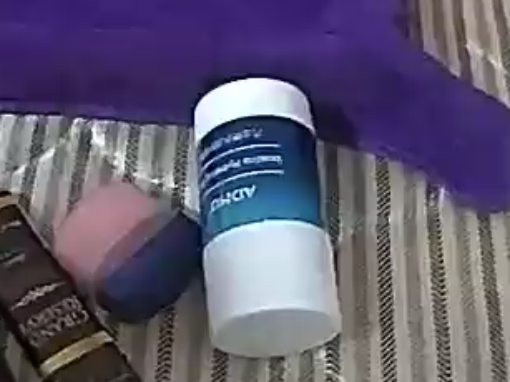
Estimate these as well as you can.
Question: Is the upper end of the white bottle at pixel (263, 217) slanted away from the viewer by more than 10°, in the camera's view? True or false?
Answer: true

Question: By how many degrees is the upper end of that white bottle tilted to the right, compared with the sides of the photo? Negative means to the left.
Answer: -5

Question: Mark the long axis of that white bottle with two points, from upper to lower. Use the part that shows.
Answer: (252, 78) and (275, 356)

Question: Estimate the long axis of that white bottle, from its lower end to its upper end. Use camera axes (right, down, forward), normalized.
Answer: (-0.07, -0.89, 0.46)

